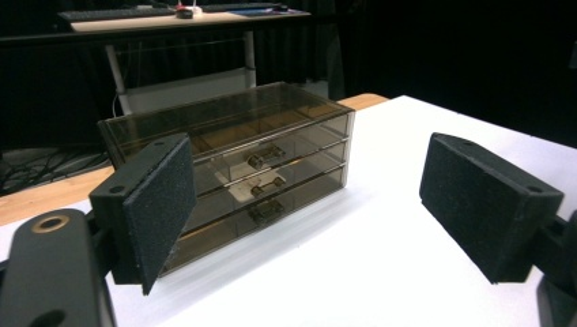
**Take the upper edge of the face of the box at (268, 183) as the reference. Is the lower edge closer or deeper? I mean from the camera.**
deeper

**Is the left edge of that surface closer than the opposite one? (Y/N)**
Y

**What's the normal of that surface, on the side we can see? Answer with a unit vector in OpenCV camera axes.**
x=0.59, y=0.41, z=-0.69

